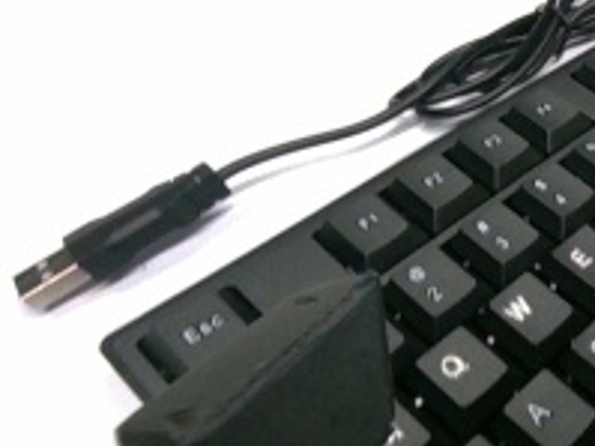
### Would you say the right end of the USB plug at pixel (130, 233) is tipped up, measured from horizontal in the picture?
yes

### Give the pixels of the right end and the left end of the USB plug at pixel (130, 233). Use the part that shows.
(219, 175) and (24, 300)

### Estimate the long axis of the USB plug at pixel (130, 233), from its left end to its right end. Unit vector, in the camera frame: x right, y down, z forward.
(0.76, -0.63, 0.16)

